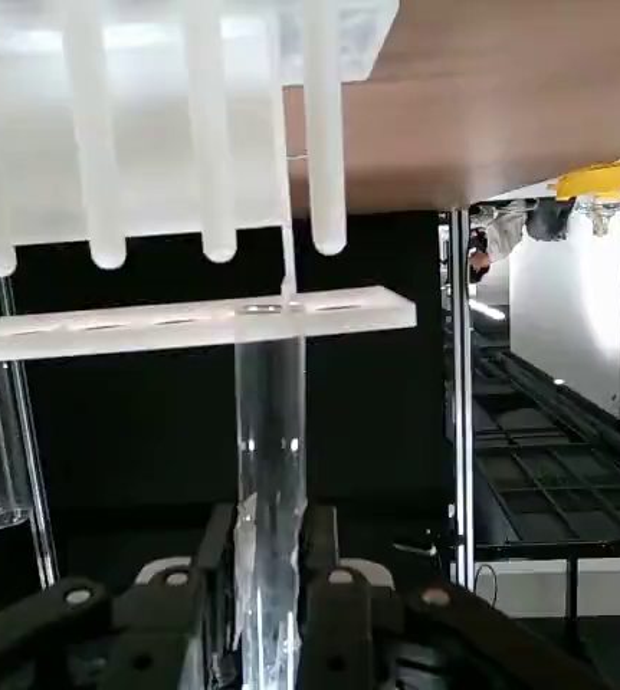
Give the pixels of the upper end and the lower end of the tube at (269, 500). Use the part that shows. (272, 336) and (265, 689)
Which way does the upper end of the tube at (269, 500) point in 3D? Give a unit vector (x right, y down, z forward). (0.02, -1.00, 0.01)
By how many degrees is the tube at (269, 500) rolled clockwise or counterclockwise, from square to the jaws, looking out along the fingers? Clockwise by 1°.
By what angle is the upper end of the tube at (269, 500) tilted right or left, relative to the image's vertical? Right by 1°.
